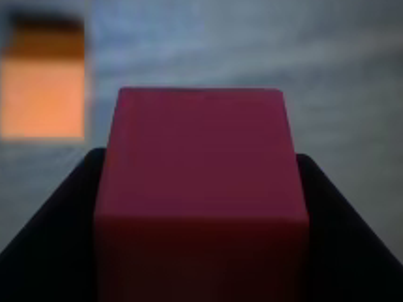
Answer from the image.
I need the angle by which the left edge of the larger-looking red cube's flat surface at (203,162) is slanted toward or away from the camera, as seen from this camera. toward the camera by 3 degrees
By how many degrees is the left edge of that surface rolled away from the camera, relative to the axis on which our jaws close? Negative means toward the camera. -3
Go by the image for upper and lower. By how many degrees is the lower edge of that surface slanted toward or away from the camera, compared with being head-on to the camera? toward the camera by 44 degrees
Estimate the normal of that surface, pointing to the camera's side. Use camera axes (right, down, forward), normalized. [0.04, -0.71, -0.70]
